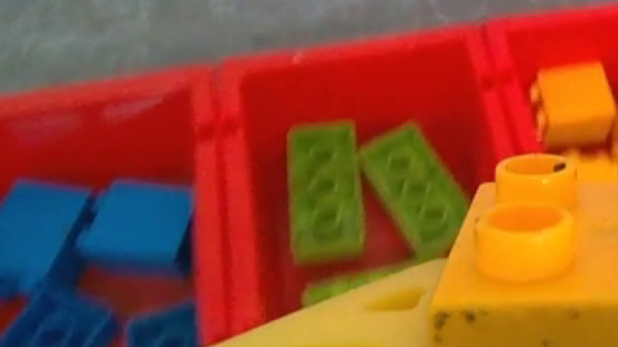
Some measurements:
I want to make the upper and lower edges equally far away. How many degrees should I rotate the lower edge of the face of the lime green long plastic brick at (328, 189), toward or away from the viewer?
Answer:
turn it 22° away from the viewer
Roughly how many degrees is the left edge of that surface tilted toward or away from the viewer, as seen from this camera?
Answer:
3° away from the viewer
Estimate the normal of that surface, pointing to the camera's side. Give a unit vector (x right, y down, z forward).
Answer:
x=-0.07, y=-0.39, z=-0.92
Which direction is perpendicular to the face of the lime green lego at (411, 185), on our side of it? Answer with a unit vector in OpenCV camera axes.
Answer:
x=-0.18, y=-0.35, z=-0.92
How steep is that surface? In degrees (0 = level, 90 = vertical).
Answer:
5°
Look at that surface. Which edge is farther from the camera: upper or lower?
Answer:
the upper edge
